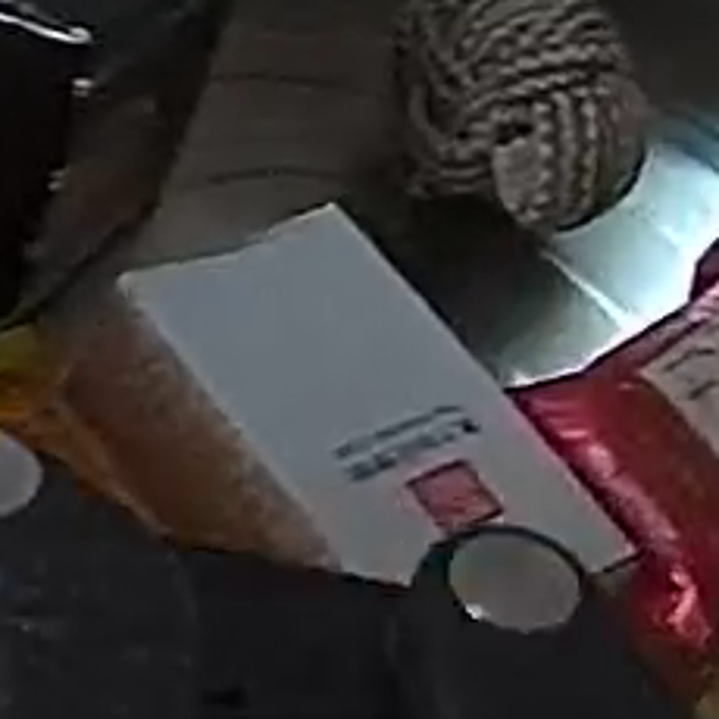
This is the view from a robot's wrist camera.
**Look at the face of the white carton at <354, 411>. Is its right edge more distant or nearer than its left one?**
More distant

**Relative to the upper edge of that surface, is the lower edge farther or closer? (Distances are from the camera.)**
Closer

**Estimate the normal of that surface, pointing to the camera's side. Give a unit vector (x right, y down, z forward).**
(0.31, -0.72, -0.62)

